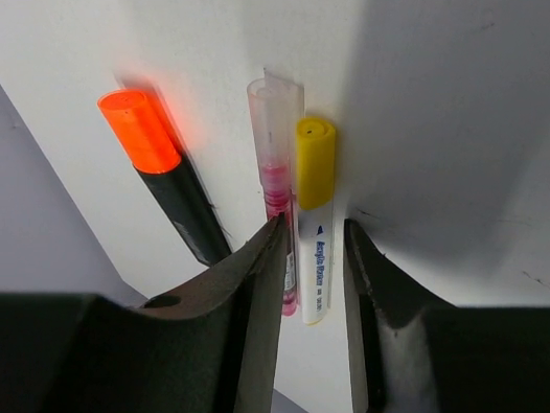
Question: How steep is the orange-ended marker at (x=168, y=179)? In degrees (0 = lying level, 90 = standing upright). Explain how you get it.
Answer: Ends: upper (x=116, y=90); lower (x=217, y=261)
Axis, lower to upper (right, down, forward): [-0.28, -0.70, -0.66]
Up: [-0.59, 0.64, -0.49]
Result: 2 degrees

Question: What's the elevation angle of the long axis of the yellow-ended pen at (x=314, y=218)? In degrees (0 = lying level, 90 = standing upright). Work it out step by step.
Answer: Ends: upper (x=314, y=117); lower (x=314, y=323)
Axis, lower to upper (right, down, forward): [-0.07, -0.66, -0.75]
Up: [-0.59, 0.64, -0.49]
Result: 1 degree

